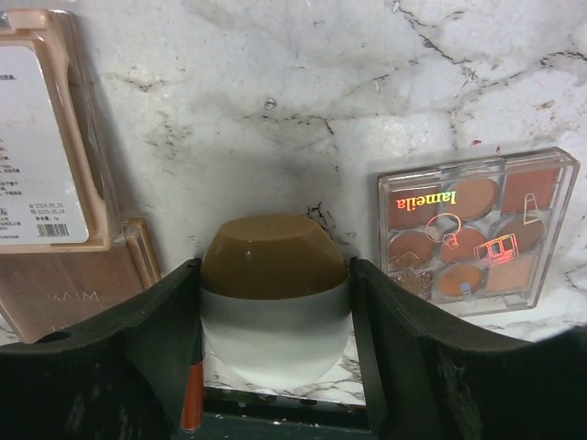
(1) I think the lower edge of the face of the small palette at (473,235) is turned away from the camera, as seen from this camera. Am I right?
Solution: Yep
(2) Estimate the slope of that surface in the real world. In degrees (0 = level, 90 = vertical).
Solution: 5 deg
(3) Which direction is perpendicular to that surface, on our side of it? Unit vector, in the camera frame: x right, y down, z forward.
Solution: [-0.06, 0.52, -0.85]
